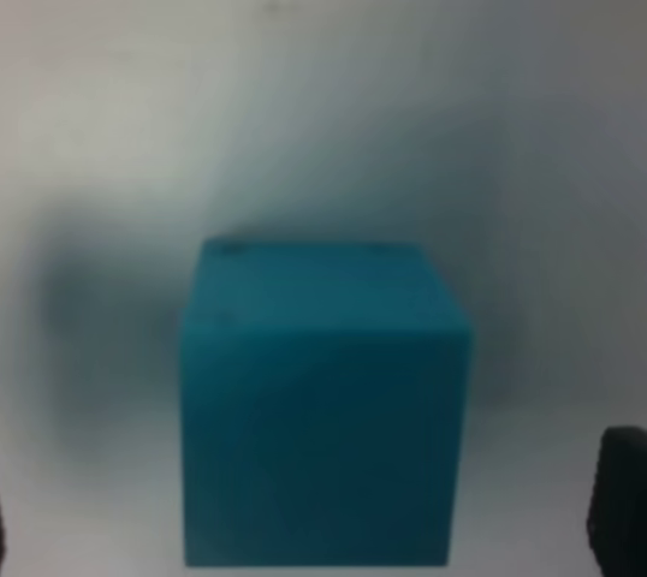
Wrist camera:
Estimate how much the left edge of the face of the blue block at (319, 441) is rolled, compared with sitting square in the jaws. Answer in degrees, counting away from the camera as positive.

-1

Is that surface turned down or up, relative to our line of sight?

down

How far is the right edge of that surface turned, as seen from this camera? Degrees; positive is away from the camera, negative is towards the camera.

8

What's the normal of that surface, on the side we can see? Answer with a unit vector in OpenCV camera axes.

x=0.13, y=0.26, z=-0.96

